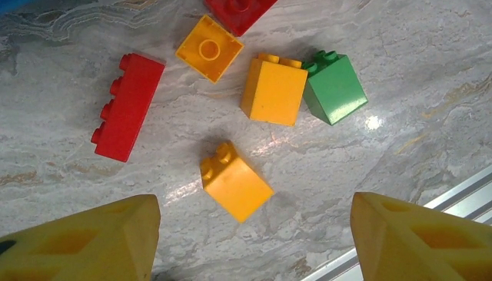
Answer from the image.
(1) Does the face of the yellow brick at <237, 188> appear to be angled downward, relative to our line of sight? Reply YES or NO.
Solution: YES
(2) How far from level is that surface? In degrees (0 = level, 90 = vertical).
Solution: 1°
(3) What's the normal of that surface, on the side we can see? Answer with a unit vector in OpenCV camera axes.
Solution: (0.23, 0.31, -0.92)
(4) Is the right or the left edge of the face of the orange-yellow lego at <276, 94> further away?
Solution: the right edge
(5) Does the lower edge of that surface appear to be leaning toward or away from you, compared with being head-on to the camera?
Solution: away from me
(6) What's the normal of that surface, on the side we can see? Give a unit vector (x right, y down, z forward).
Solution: (0.19, 0.31, -0.93)
